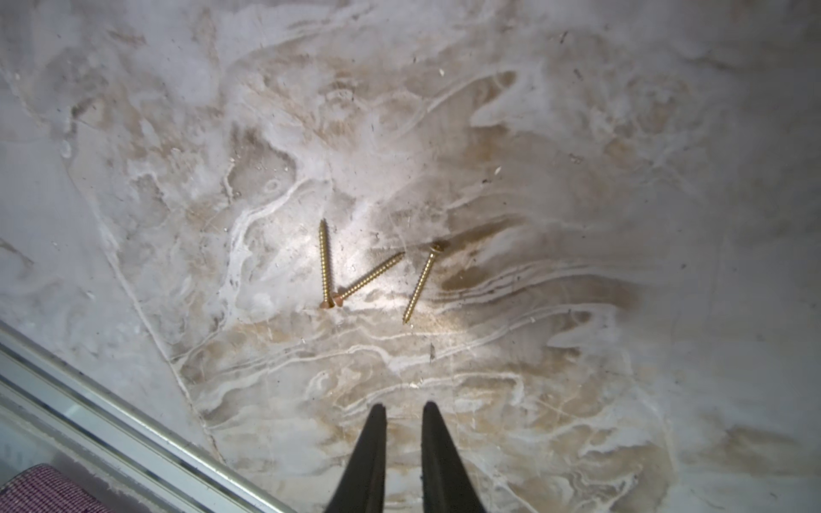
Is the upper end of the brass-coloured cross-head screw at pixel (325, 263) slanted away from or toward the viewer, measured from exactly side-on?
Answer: Toward the viewer
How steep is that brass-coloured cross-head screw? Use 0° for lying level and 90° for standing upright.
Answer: 6°
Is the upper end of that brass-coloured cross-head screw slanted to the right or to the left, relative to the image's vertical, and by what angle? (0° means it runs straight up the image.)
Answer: 4° to the left
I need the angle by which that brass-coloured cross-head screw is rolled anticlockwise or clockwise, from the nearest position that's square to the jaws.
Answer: 2° anticlockwise
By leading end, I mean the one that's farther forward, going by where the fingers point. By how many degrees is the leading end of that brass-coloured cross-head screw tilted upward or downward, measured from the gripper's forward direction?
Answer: 73° upward
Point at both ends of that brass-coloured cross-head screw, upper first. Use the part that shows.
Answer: (322, 219) and (328, 308)
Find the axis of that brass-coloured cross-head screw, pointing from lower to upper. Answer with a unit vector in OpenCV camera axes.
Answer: (-0.02, -0.98, -0.18)
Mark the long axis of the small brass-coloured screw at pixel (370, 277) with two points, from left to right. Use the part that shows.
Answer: (334, 302) and (404, 252)
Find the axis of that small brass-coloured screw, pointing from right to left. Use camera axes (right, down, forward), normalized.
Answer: (-0.82, 0.54, 0.21)
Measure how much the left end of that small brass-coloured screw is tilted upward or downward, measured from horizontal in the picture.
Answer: 35° downward
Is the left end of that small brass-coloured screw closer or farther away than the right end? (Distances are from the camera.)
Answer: Farther away
